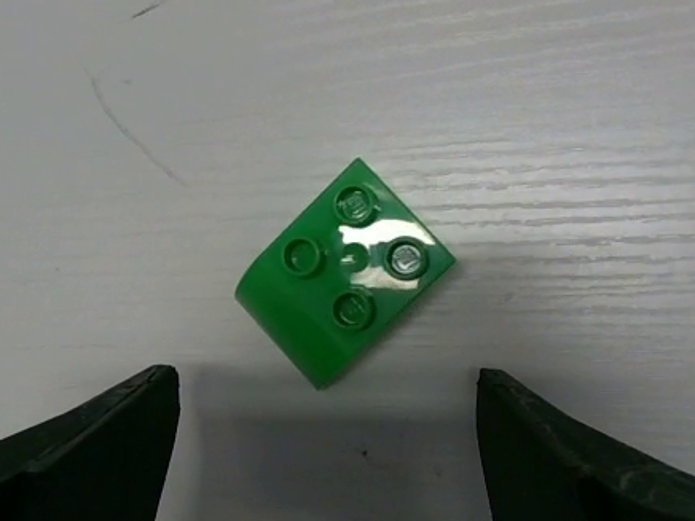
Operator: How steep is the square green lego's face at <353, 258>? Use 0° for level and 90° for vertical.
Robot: 6 degrees
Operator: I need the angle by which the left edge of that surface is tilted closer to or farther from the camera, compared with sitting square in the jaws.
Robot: farther from the camera by 6 degrees
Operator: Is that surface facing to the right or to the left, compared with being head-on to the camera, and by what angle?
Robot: to the left by 6 degrees
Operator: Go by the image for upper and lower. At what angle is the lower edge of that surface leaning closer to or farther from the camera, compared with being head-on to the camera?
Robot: closer to the camera by 3 degrees
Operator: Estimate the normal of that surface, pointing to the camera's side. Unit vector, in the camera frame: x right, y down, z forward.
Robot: [-0.11, -0.06, -0.99]
